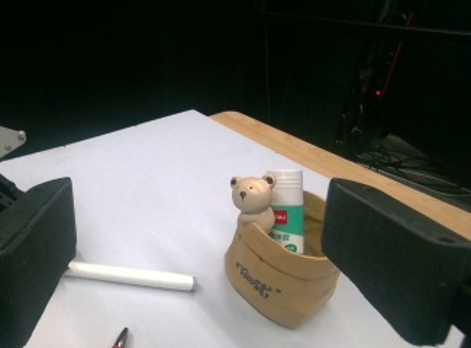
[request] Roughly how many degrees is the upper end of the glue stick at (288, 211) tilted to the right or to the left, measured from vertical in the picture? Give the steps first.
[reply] Ends: upper (286, 170); lower (290, 252)
Result: left by 2°
